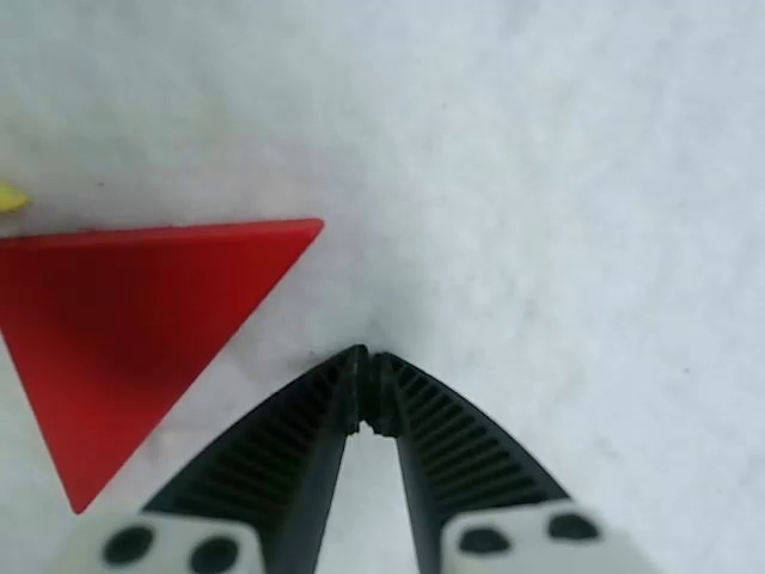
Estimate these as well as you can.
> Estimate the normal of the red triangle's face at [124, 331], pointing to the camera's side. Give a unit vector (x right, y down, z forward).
x=-0.03, y=0.42, z=-0.91
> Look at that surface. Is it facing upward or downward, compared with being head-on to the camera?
Downward.
